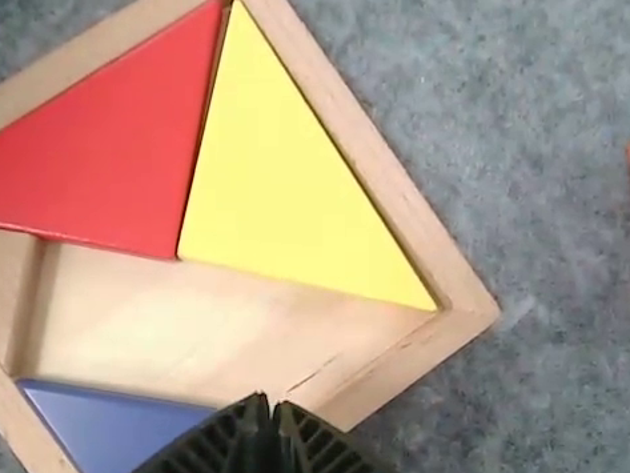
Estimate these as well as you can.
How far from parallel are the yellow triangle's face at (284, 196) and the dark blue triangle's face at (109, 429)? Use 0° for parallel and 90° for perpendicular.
3°

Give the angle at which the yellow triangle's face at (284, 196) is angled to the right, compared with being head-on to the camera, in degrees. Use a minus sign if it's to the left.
7

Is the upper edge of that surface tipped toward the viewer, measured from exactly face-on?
No

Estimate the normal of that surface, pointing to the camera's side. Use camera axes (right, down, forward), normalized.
(0.17, -0.18, -0.97)

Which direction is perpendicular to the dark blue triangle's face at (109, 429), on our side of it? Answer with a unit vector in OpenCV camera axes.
(0.14, -0.23, -0.96)

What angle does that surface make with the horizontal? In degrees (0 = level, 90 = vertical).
2°

